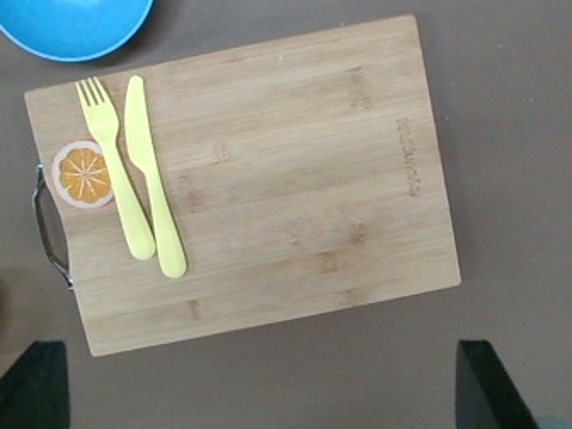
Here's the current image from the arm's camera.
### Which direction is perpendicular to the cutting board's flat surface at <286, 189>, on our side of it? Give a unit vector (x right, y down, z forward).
x=0.00, y=0.27, z=-0.96

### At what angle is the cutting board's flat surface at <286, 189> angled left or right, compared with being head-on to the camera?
0°

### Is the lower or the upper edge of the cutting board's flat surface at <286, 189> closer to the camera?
the upper edge

